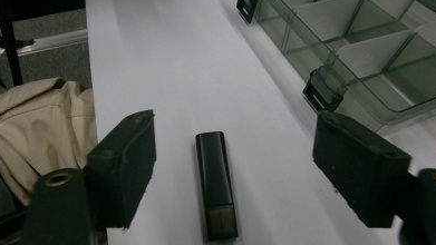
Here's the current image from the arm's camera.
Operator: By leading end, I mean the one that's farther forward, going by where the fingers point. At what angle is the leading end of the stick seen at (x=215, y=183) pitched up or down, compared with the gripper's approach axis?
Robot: 39 deg up
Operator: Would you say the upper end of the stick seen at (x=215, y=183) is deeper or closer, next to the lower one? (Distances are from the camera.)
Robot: deeper
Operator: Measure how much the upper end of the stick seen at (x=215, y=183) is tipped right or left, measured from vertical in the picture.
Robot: 7 deg left
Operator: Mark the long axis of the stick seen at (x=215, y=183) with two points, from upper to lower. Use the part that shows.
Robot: (x=209, y=132) and (x=223, y=240)
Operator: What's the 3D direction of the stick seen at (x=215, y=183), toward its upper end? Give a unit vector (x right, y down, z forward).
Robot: x=-0.13, y=-0.86, z=0.50
